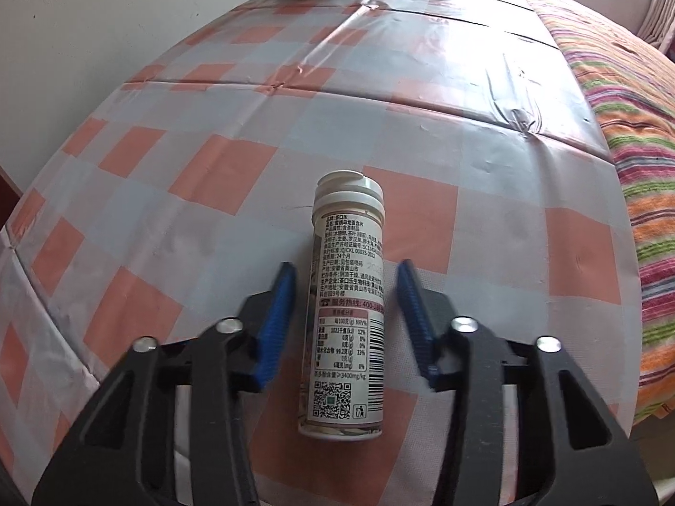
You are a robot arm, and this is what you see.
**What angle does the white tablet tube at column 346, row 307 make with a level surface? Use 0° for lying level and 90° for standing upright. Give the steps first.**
Ends: upper column 351, row 170; lower column 339, row 441
Axis, lower to upper (right, down, forward): [0.05, -0.90, 0.42]
Up: [-0.07, -0.45, -0.89]
Result: 1°

